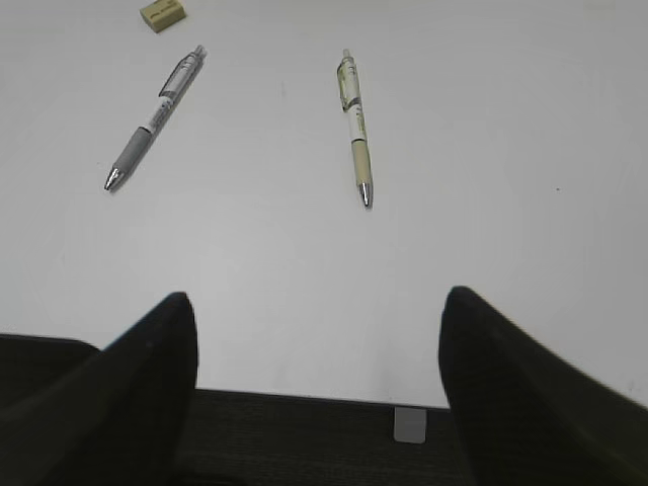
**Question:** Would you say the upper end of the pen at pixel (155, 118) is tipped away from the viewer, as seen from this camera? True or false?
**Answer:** true

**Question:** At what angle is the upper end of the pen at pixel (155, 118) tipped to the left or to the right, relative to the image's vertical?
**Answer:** 33 degrees right

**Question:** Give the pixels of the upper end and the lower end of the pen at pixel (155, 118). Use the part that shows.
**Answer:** (202, 46) and (107, 190)

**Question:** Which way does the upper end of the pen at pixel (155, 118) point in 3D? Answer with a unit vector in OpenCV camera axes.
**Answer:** x=0.36, y=-0.86, z=0.36

